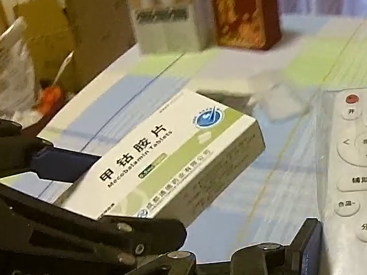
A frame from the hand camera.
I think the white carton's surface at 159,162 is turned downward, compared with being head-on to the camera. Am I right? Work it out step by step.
Normal (right, down, forward): [-0.35, -0.71, -0.61]
Result: no
